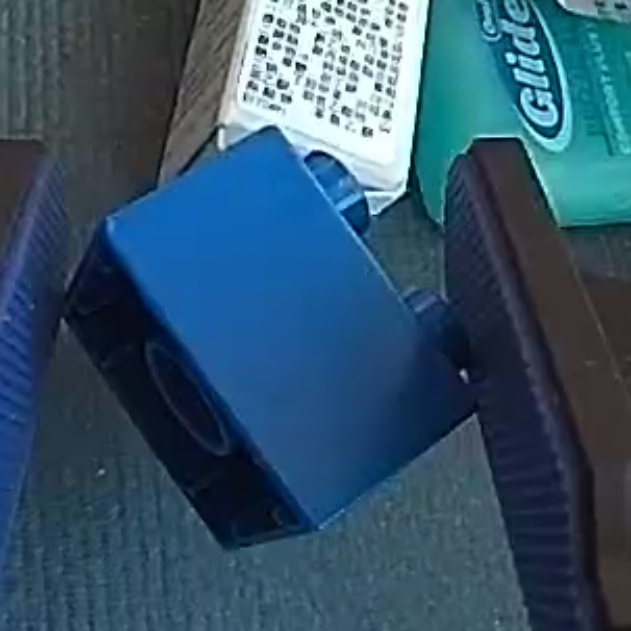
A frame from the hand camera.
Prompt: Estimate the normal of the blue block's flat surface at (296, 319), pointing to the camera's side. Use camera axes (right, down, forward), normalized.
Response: x=0.22, y=-0.28, z=-0.94

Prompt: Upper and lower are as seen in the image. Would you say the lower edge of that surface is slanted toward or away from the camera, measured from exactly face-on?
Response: toward

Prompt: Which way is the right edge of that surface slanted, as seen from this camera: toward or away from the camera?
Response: away

